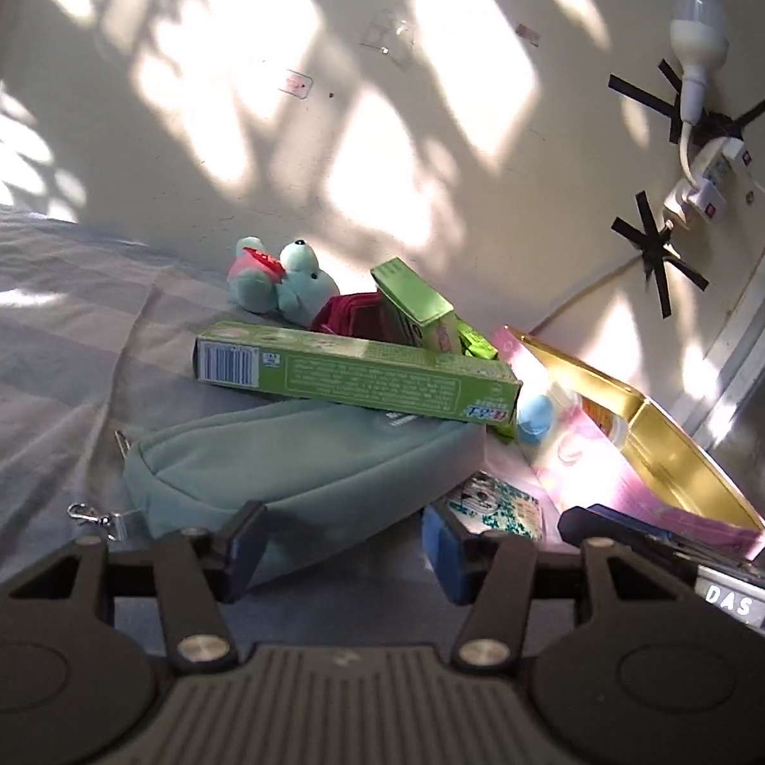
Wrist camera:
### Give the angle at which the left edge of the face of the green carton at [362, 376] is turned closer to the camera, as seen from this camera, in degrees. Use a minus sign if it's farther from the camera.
-5

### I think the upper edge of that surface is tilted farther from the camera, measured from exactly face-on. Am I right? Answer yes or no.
No.

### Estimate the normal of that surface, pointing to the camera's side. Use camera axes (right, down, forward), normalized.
x=-0.05, y=0.28, z=-0.96

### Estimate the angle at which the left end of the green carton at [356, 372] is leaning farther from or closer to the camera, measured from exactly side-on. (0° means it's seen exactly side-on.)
Farther by 5 deg.

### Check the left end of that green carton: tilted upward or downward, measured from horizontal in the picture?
Up.

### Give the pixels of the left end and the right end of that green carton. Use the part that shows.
[194, 350] and [518, 397]

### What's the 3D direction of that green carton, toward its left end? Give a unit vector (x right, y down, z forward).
x=-0.99, y=-0.15, z=0.02

